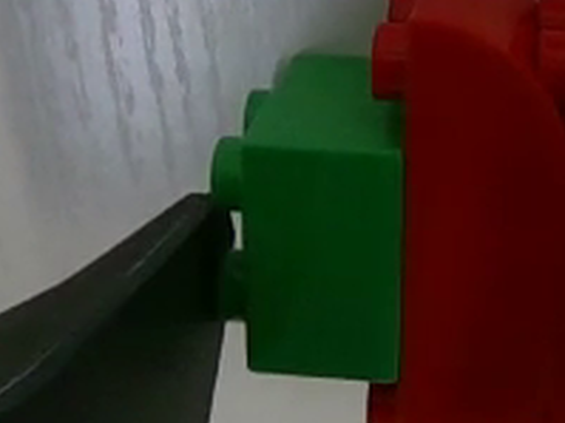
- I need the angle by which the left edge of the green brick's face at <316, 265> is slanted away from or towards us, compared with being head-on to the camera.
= away by 11°
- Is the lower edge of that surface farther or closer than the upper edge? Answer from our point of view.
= farther
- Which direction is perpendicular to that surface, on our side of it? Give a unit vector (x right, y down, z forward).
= [-0.21, 0.40, -0.90]
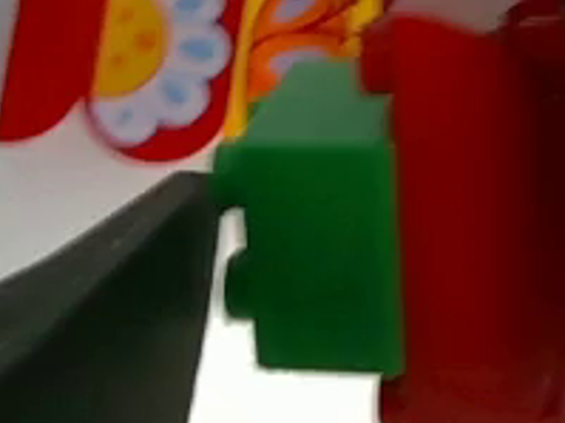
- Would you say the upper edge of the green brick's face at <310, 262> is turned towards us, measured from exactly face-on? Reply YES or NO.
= YES
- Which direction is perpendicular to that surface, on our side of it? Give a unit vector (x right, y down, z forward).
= [-0.33, 0.39, -0.86]
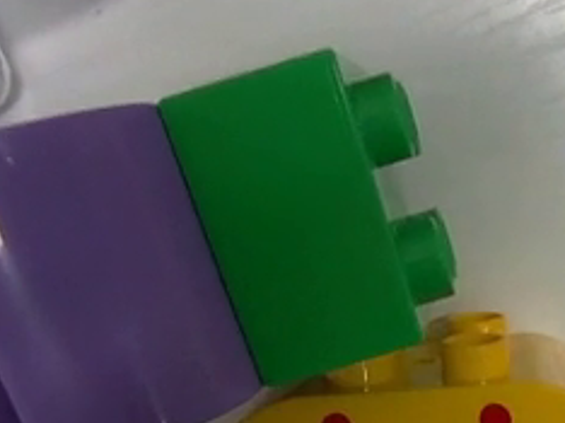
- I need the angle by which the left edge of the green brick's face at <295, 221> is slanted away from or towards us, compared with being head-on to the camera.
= away by 7°
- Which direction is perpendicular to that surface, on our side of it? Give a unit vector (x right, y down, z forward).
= [-0.13, 0.04, -0.99]
